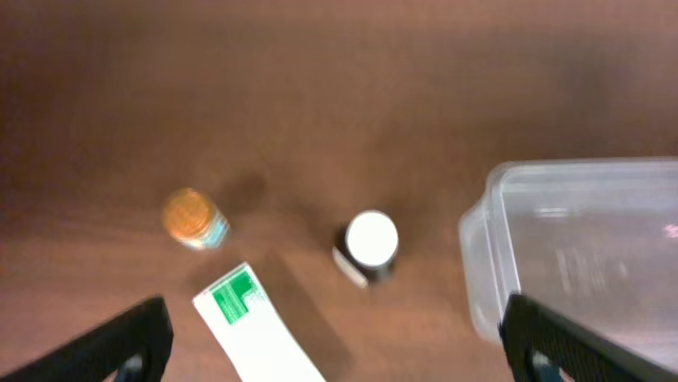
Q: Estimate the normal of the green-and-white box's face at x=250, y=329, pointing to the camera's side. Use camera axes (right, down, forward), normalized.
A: [0.06, -0.35, -0.93]
